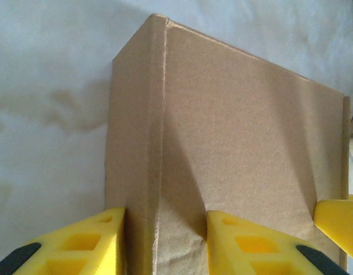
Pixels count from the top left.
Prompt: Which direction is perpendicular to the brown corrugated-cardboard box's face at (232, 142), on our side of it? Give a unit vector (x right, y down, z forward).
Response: [0.56, -0.02, -0.83]

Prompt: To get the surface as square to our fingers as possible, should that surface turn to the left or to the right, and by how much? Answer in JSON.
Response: {"turn": "left", "degrees": 35}

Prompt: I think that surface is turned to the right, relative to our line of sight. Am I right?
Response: Yes.

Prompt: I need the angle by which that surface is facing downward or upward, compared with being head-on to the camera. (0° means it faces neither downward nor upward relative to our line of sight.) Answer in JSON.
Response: {"direction": "none", "degrees": 0}

